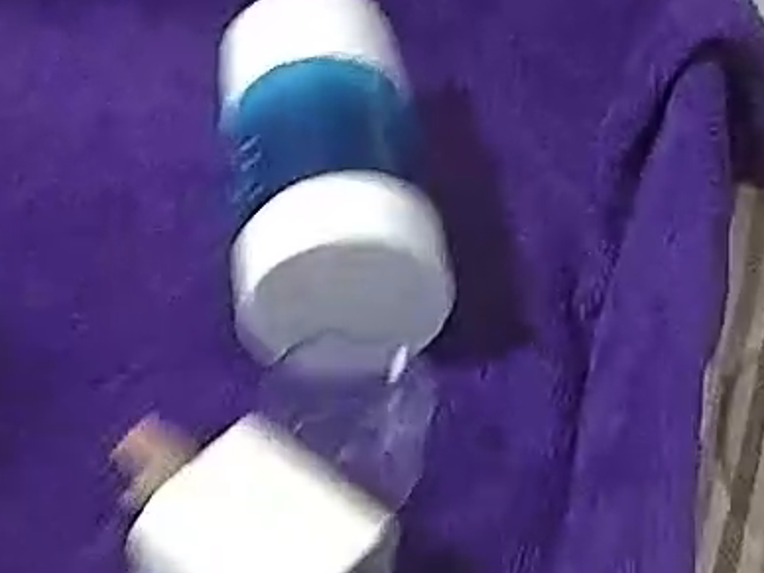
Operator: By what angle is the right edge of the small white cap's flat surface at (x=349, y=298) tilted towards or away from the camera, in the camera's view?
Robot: away by 6 degrees
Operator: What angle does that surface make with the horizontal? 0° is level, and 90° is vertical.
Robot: 85 degrees
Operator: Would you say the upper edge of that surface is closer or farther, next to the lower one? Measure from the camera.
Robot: closer
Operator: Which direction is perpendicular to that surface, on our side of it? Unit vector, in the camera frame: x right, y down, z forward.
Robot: x=0.10, y=0.67, z=-0.74
